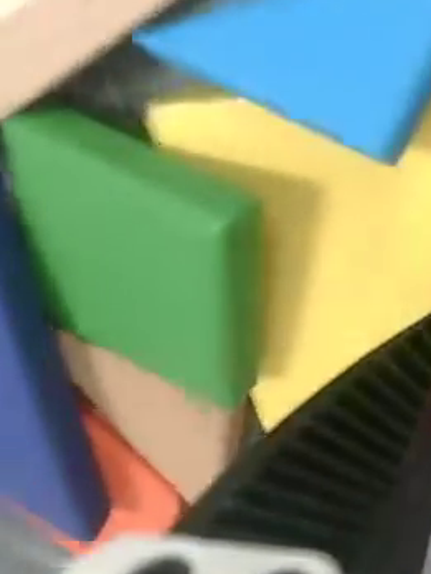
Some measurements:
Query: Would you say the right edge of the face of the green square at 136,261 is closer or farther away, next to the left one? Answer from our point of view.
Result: closer
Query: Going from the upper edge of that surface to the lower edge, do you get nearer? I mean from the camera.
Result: no
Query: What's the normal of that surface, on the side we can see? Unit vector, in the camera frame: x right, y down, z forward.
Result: x=-0.56, y=0.53, z=-0.63
